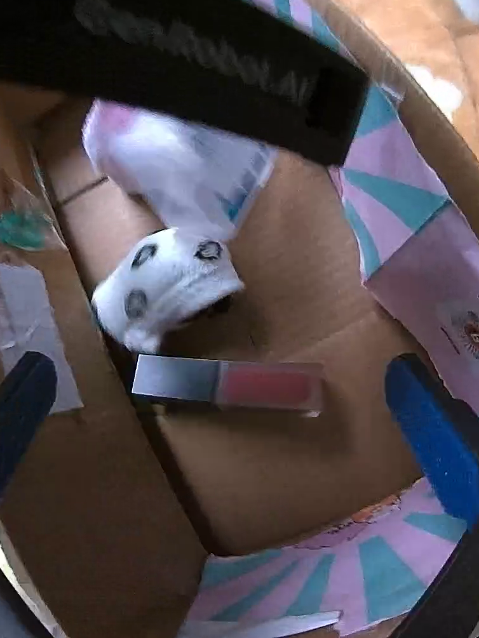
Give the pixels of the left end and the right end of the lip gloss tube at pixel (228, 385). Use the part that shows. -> (133, 375) and (323, 389)
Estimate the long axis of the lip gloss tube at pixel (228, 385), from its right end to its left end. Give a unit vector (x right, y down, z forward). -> x=-0.99, y=-0.04, z=0.15
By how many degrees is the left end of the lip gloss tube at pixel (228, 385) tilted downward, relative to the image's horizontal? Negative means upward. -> -4
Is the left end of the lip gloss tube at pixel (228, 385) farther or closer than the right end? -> Farther
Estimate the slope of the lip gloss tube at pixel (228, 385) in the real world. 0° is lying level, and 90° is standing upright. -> 2°
